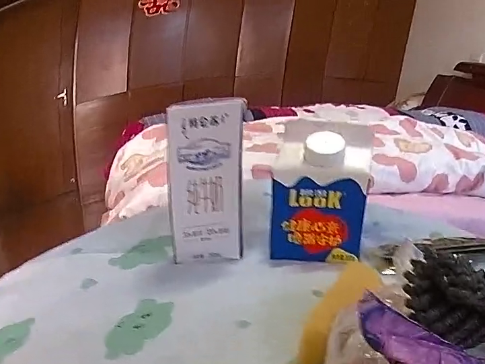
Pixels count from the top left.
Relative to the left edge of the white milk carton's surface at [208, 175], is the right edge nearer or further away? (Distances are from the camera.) Nearer.
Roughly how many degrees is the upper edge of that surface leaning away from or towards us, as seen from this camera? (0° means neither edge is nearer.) Towards us by 13 degrees.
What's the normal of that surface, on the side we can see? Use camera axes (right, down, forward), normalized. (-0.07, 0.23, -0.97)
